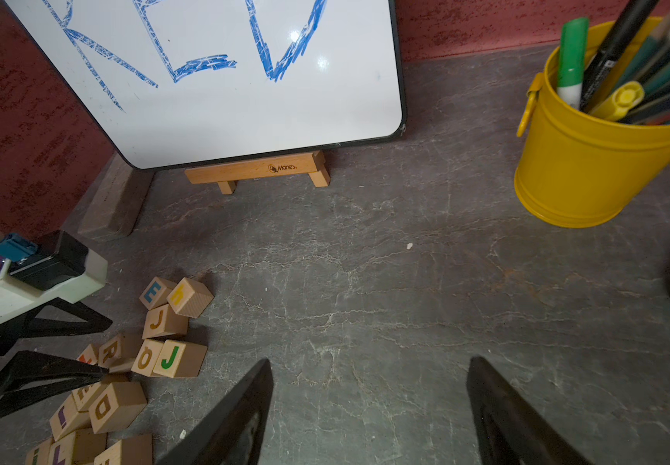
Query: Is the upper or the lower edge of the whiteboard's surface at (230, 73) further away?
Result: Lower.
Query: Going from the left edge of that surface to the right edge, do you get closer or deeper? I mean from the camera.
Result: Closer.
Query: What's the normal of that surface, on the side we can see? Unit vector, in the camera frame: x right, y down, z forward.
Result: [-0.30, 0.65, -0.70]
